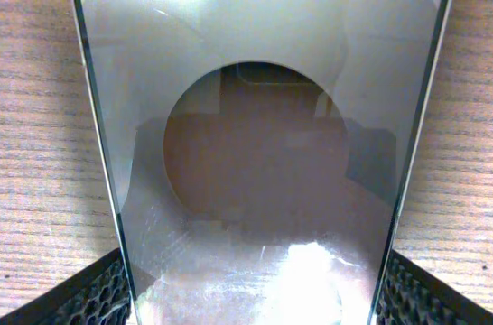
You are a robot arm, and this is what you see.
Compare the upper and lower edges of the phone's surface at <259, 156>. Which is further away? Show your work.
Normal (right, down, forward): x=-0.02, y=0.32, z=-0.95
Result: the lower edge
